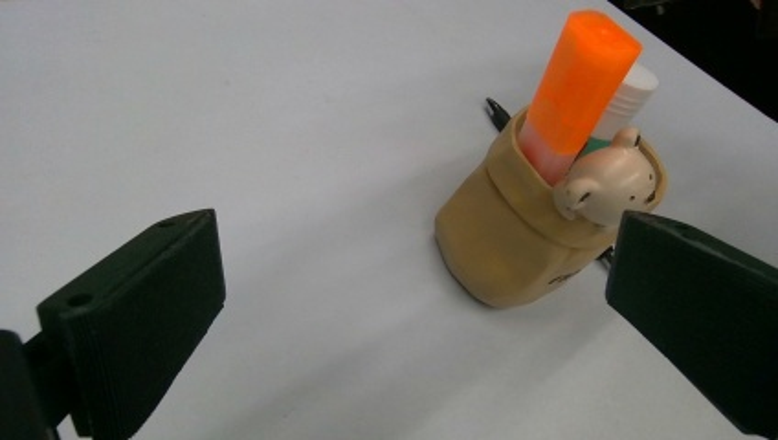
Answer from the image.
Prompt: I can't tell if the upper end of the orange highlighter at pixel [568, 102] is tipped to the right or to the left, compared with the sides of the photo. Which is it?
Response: right

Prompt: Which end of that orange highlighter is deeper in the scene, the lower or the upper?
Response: lower

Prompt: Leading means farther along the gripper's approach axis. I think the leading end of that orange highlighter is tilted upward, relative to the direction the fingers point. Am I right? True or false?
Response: false

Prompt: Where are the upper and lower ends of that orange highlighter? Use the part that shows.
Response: [614, 15] and [530, 176]

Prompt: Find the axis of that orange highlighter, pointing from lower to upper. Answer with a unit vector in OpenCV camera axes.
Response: [0.07, -0.59, -0.80]

